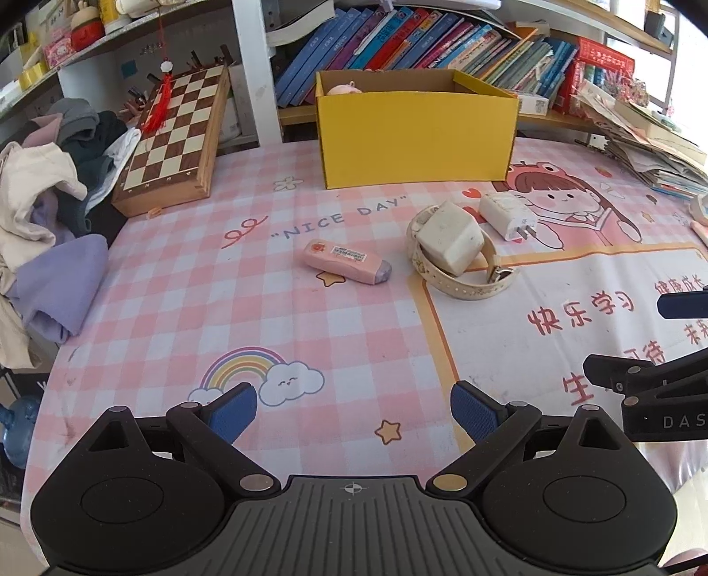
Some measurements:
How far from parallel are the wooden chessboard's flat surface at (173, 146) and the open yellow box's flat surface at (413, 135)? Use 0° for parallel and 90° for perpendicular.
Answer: 66 degrees
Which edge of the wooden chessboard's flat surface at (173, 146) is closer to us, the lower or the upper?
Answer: the lower edge
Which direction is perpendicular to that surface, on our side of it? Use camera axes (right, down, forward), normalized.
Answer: [-0.01, -0.31, -0.95]
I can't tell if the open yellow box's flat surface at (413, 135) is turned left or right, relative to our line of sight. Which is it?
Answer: right
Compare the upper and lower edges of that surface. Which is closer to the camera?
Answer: the upper edge
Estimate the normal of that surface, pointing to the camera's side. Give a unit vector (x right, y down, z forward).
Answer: [0.10, 0.74, -0.67]
